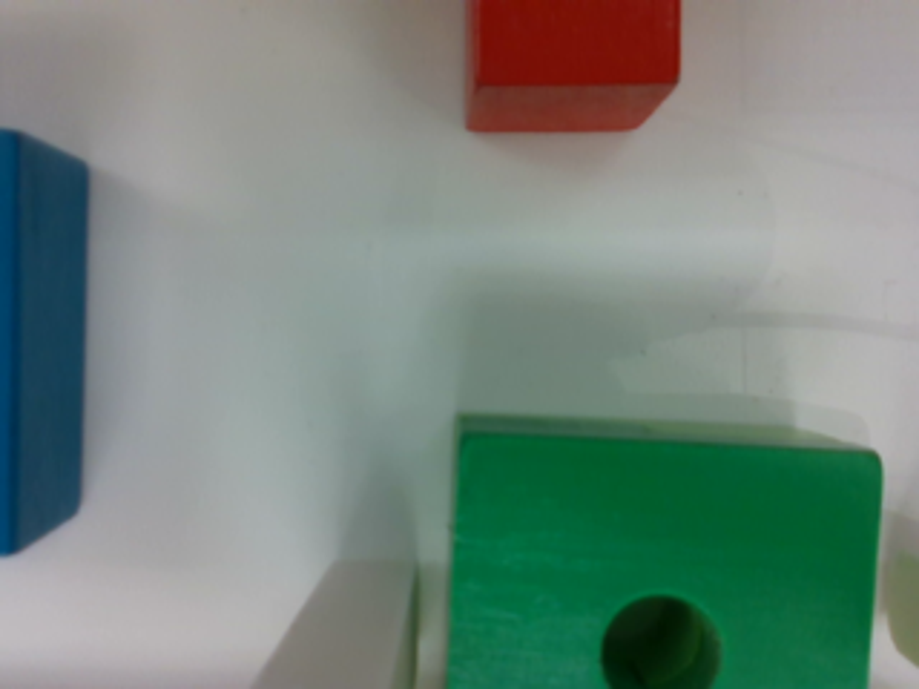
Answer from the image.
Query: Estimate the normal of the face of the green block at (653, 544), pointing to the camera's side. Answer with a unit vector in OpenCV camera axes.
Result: x=0.00, y=0.04, z=-1.00
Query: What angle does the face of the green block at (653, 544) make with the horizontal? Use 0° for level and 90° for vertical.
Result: 1°
